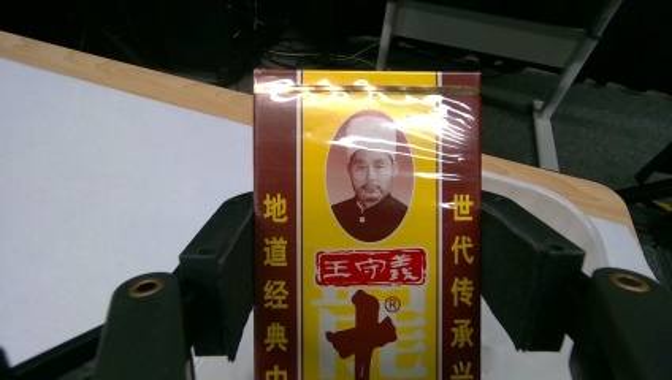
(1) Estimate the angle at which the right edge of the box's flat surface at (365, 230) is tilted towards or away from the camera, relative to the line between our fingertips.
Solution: away from the camera by 1 degree
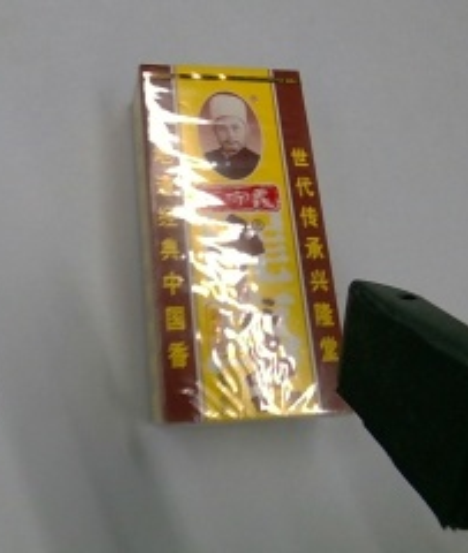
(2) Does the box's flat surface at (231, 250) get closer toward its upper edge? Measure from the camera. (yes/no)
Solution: no
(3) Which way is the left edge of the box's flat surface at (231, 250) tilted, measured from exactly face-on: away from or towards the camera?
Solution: towards the camera
